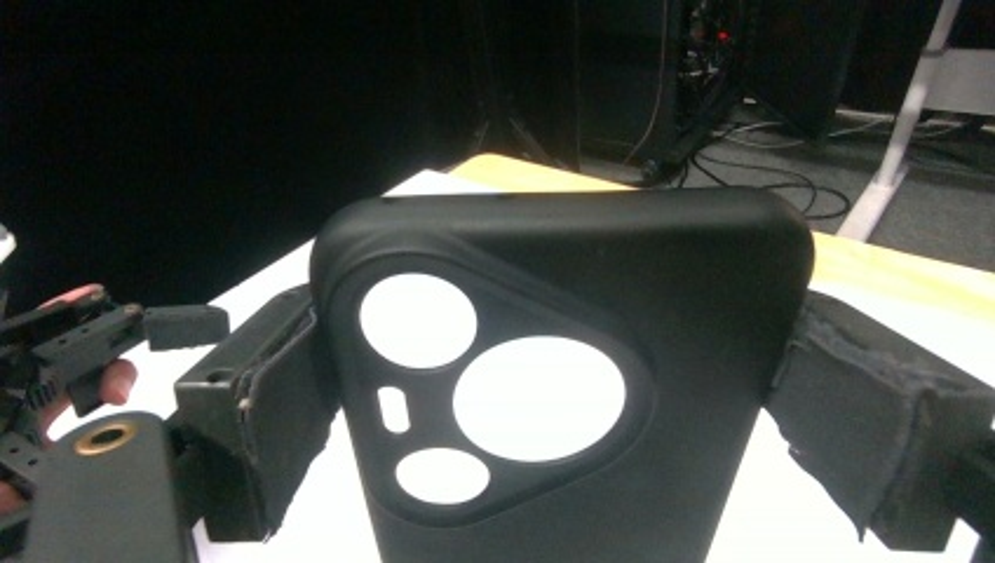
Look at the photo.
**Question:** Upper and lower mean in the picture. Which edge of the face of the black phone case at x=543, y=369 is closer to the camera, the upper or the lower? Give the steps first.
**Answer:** Normal (right, down, forward): (0.02, 0.43, -0.90)
Result: upper

